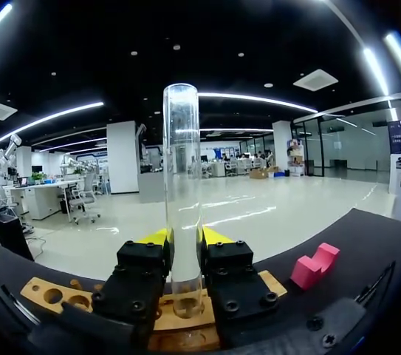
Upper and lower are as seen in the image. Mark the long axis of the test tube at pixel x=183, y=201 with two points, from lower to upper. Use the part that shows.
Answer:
x=189, y=317 and x=180, y=83
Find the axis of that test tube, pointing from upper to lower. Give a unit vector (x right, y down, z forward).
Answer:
(0.04, 1.00, -0.02)
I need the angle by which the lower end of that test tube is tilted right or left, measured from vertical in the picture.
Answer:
Right by 2 degrees
